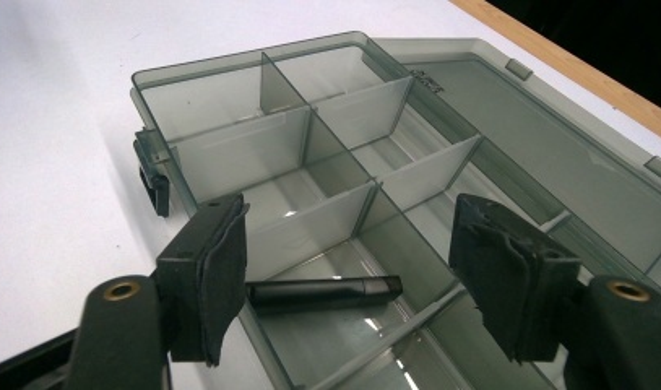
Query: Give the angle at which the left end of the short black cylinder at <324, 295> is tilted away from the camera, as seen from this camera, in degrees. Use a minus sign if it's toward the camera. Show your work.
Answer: Ends: left <246, 301>; right <401, 289>
Axis, right to left (right, down, forward): [-0.96, 0.00, -0.28]
Result: -15
